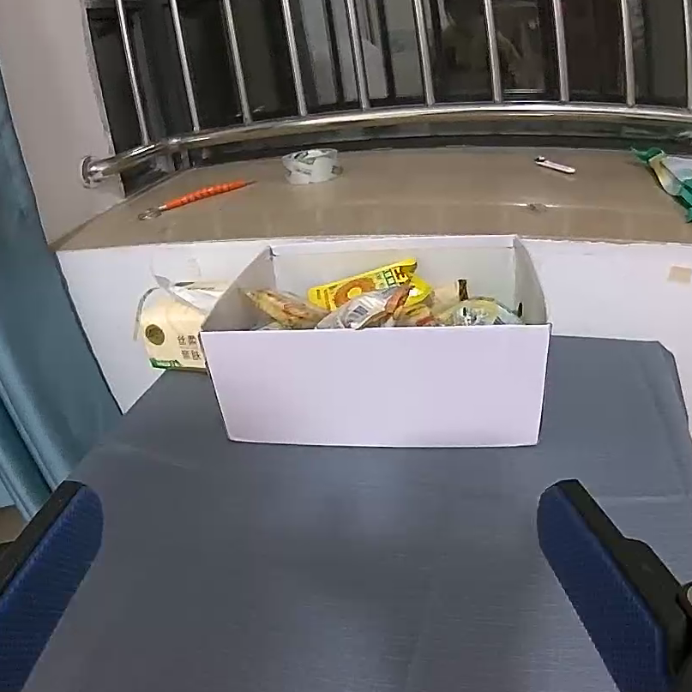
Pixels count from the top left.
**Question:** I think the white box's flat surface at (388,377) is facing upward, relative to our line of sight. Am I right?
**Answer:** No.

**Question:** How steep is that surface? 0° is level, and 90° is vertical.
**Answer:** 90°.

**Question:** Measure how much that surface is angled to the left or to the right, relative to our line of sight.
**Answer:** 7° left.

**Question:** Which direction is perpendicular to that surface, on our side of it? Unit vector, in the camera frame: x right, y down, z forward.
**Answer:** x=-0.16, y=0.52, z=-0.84

